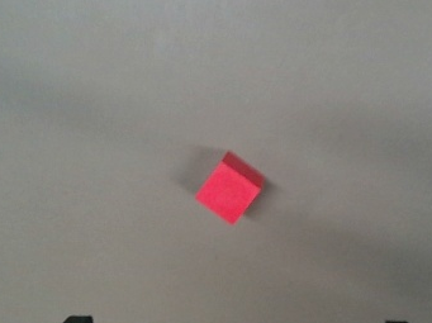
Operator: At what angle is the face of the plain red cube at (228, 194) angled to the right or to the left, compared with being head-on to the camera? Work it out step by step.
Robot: Normal (right, down, forward): [-0.16, 0.14, -0.98]
Result: To the left by 8 degrees.
